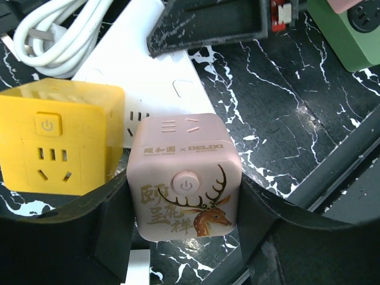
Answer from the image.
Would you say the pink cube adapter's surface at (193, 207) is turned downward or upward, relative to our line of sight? Down
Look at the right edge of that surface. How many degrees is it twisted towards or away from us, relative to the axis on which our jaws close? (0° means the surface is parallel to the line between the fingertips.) 5 degrees away
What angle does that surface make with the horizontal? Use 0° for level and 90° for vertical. 21 degrees
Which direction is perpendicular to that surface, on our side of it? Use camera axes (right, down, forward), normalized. x=0.09, y=0.43, z=-0.90
